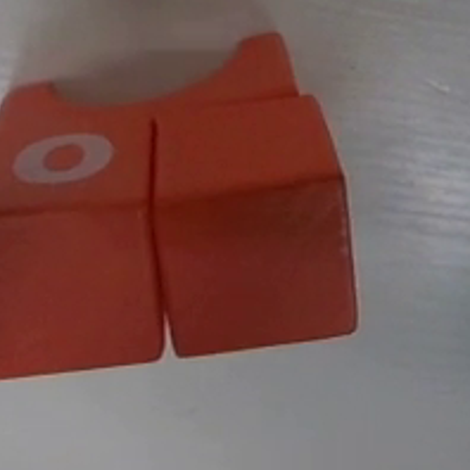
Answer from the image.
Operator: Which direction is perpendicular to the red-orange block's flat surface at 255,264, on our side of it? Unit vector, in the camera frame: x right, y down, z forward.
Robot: [0.04, 0.52, -0.85]
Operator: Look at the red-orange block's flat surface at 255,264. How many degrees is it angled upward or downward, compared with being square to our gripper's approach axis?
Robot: 38 deg up
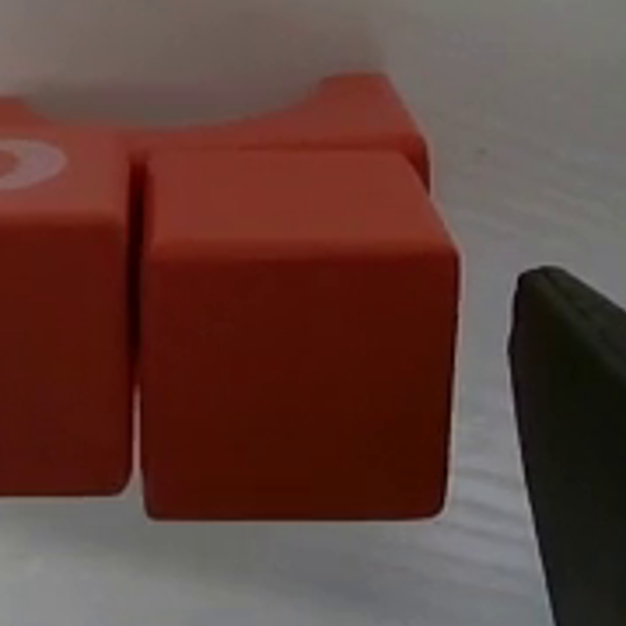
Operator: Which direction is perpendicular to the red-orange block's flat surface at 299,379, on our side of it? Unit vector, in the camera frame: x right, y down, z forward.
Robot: [0.11, 0.44, -0.89]
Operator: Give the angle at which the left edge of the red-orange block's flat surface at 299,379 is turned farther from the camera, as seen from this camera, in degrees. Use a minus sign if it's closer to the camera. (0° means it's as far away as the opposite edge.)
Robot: -6
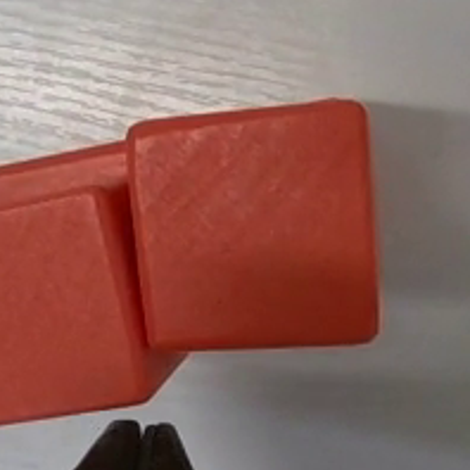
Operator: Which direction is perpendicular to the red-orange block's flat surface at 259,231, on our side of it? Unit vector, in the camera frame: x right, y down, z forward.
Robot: [-0.16, 0.12, -0.98]
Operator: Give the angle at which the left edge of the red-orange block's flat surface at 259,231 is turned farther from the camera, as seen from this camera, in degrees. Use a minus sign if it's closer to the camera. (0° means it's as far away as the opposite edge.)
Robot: 8
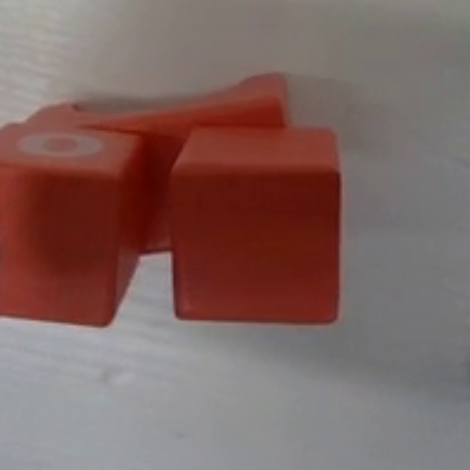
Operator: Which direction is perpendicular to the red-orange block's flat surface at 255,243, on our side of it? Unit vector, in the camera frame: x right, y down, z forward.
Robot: [-0.06, 0.35, -0.93]
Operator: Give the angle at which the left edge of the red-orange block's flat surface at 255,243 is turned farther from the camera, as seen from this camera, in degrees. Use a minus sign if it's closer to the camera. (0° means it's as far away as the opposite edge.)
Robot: 2
